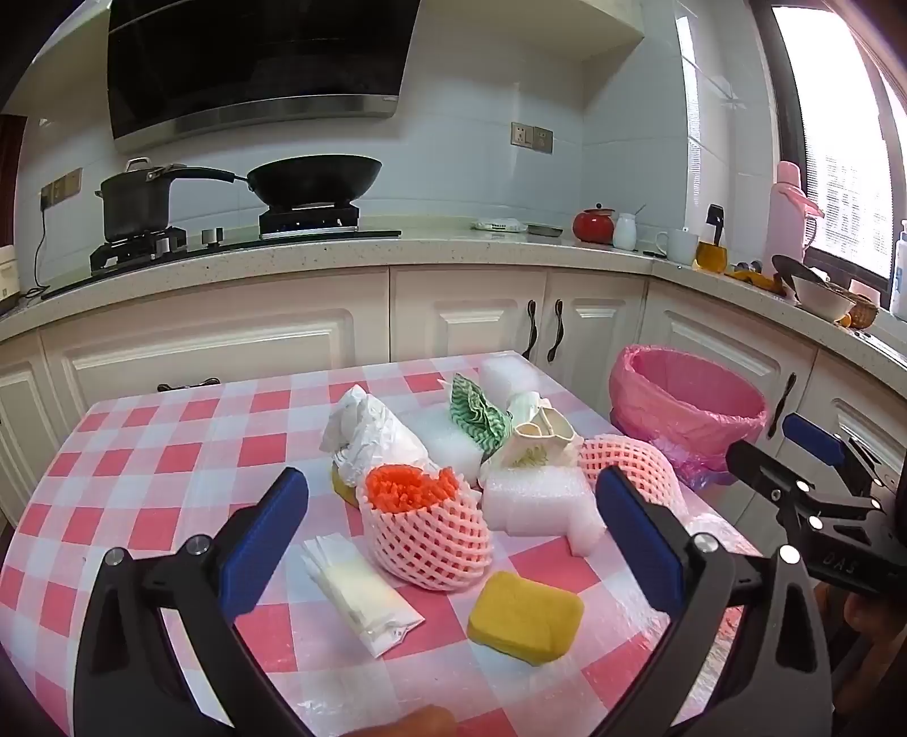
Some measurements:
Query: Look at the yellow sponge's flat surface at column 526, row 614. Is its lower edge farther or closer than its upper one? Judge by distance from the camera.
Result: Closer
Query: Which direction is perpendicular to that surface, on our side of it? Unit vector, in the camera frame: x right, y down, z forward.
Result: (0.03, -0.88, -0.48)
